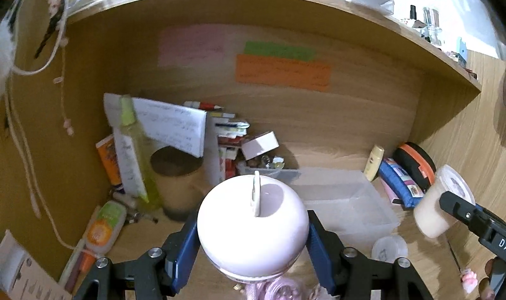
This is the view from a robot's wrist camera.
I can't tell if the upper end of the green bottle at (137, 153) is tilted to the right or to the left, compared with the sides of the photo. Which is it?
Left.
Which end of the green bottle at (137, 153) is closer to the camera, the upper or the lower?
Upper.
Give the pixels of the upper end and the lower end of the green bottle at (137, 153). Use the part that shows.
(125, 95) and (155, 209)
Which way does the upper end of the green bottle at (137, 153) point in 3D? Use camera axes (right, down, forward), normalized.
x=0.02, y=-0.89, z=-0.45
